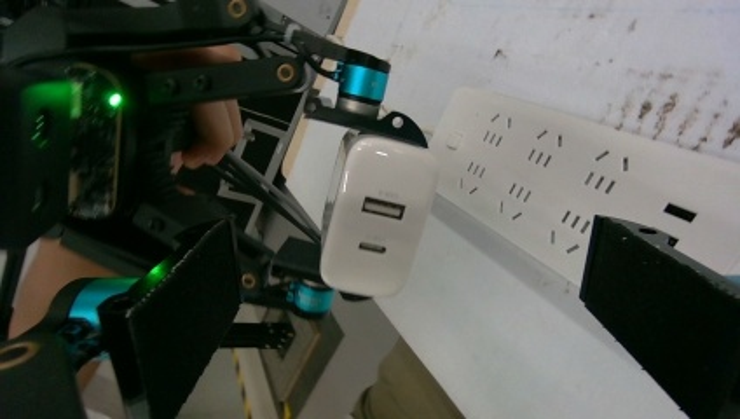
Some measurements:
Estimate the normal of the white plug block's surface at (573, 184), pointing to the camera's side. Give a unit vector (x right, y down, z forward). [-0.77, -0.21, -0.60]
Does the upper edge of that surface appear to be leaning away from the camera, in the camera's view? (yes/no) Yes.
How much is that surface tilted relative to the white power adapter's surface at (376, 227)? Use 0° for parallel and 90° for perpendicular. 61 degrees.
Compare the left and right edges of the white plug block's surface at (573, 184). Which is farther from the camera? Left.
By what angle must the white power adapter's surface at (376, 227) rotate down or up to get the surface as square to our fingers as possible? 0 degrees.
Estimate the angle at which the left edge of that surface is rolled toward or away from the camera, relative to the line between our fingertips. Toward by 1 degree.
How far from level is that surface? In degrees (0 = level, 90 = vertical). 61 degrees.
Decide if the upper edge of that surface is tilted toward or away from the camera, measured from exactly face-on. Toward.
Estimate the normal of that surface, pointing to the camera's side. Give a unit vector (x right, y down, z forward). [0.03, 0.31, -0.95]
